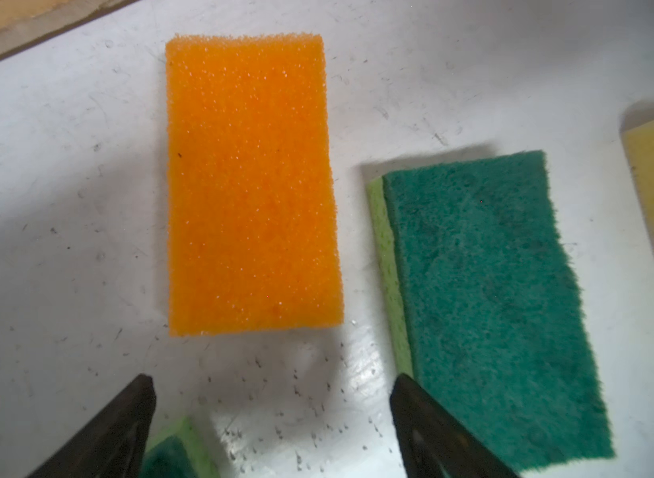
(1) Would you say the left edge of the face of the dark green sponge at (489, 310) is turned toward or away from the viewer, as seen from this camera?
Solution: toward
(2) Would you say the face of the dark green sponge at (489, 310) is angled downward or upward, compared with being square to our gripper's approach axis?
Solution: up
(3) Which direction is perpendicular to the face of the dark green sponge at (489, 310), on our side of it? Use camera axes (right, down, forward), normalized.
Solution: (0.23, -0.09, -0.97)
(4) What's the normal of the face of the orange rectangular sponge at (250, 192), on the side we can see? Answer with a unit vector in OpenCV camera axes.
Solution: (0.26, -0.09, -0.96)
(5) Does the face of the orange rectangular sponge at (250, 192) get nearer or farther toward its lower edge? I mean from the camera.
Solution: nearer
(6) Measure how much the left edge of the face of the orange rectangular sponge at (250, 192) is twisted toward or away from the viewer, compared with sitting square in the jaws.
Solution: toward by 3°
